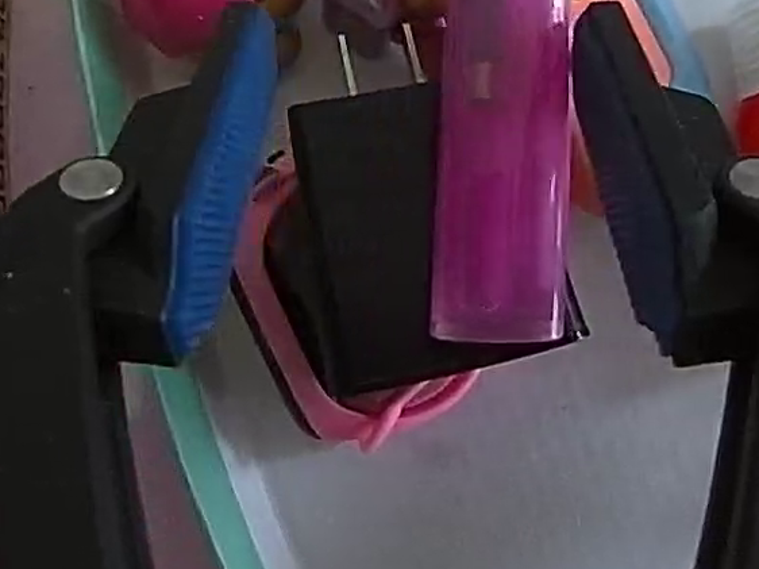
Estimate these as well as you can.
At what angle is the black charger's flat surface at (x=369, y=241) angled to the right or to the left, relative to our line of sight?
1 deg to the left
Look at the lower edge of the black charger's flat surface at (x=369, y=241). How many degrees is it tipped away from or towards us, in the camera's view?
7 deg towards us
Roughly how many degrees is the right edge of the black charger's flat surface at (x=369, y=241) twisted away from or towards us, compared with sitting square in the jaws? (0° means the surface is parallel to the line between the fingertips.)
1 deg away from us
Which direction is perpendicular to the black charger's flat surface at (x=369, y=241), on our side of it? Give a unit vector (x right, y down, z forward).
(-0.01, -0.07, -1.00)
